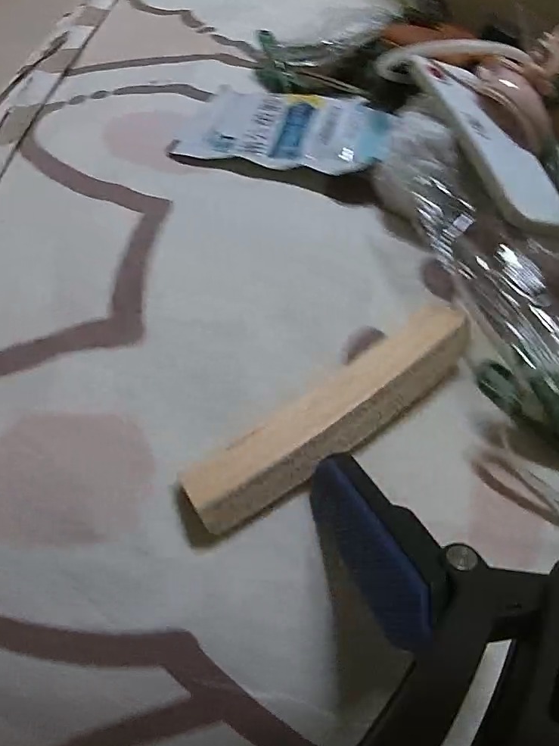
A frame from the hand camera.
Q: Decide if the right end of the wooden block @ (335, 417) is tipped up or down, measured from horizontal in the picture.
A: Up
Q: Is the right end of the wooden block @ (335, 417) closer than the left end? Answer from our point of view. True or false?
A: False
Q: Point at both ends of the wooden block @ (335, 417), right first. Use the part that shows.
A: (465, 313) and (193, 508)
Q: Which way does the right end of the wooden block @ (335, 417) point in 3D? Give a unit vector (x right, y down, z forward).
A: x=0.80, y=-0.49, z=0.34
